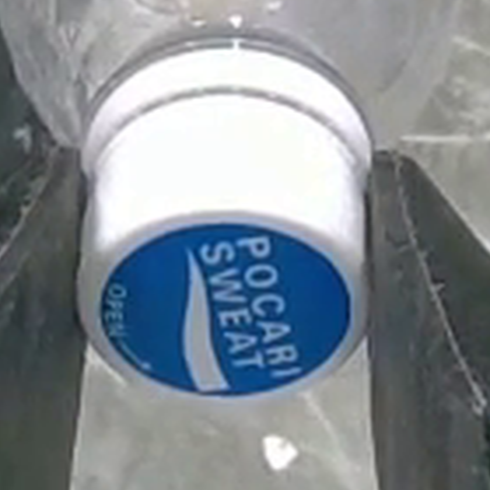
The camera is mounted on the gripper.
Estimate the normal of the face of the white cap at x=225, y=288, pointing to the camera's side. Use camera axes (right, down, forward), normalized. (0.03, 0.62, -0.79)
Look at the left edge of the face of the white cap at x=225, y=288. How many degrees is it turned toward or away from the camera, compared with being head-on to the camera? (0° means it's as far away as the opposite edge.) 2° toward the camera
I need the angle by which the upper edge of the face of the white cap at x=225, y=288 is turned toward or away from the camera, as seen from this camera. 40° toward the camera
